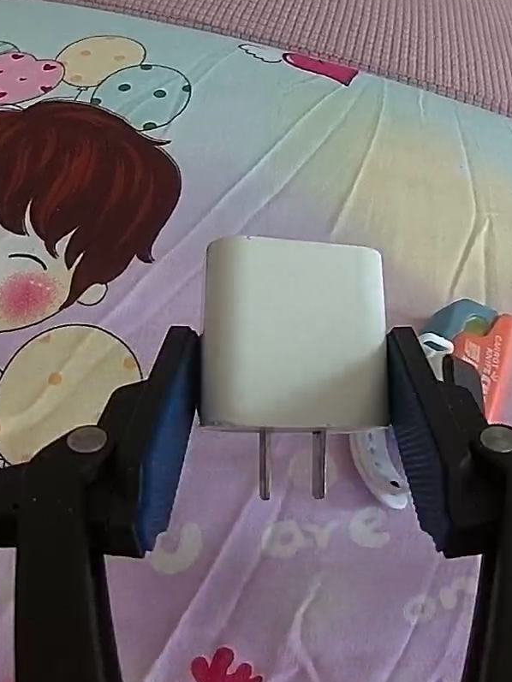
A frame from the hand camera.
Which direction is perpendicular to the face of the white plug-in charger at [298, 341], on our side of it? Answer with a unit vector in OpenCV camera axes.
x=0.11, y=-0.21, z=-0.97
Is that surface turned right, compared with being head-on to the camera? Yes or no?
yes
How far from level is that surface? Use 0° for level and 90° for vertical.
13°
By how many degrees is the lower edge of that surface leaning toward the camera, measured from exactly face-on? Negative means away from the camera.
12
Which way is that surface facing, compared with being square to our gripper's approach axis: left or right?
right
